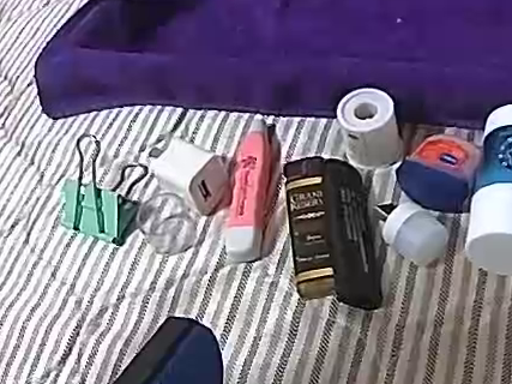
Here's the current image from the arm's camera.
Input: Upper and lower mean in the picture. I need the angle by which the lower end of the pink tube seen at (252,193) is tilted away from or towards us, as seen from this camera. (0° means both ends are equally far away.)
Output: 40° towards.
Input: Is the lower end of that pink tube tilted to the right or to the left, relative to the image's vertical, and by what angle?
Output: 8° left.
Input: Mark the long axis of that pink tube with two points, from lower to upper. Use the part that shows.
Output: (243,265) and (263,122)
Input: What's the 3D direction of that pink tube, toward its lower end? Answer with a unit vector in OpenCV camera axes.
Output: (-0.12, 0.76, -0.63)
